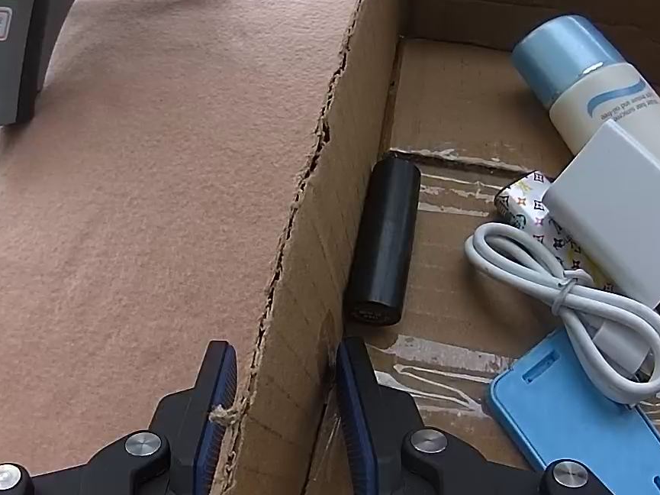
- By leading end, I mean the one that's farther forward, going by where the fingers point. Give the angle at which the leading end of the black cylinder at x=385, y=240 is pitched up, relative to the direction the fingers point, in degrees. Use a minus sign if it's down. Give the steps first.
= Ends: upper x=401, y=156; lower x=367, y=323
Axis, lower to upper (right, down, forward): [0.23, -0.85, 0.48]
Fingers: [-0.09, -0.29, 0.95]
Result: 45
